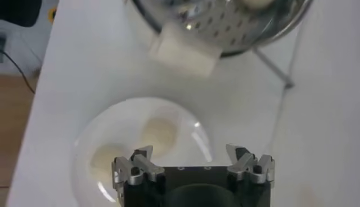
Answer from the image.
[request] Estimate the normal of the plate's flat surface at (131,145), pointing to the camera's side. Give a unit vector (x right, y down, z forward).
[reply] [0.23, 0.07, -0.97]
